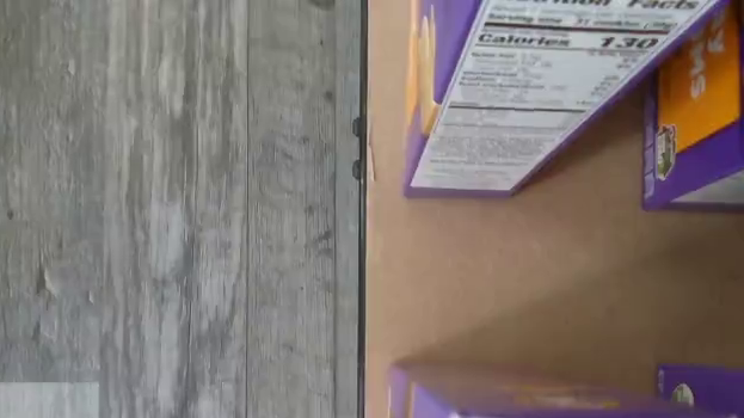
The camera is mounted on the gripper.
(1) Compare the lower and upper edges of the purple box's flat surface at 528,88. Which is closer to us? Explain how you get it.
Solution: Normal (right, down, forward): x=-0.03, y=0.98, z=-0.17
Result: The upper edge.
